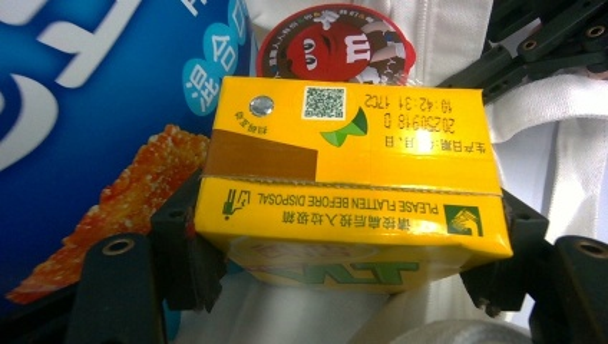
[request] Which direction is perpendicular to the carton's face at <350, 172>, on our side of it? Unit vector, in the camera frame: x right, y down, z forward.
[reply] x=-0.03, y=-0.36, z=-0.93
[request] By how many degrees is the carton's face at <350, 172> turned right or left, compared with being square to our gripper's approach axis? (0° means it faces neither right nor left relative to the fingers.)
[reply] Left by 2°
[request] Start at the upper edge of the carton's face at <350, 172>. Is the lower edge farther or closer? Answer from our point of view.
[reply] Closer
